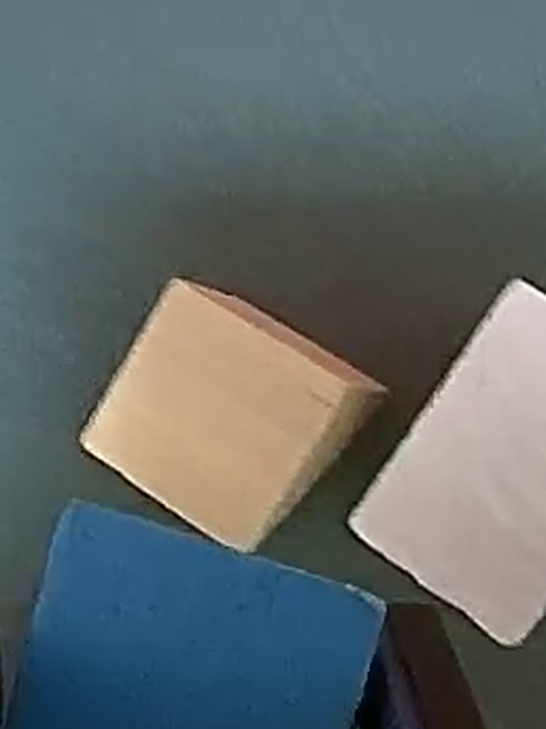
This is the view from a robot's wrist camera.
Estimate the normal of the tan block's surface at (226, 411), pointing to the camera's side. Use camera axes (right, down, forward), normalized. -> [-0.28, -0.03, -0.96]
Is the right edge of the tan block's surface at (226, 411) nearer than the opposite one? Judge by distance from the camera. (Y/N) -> Y
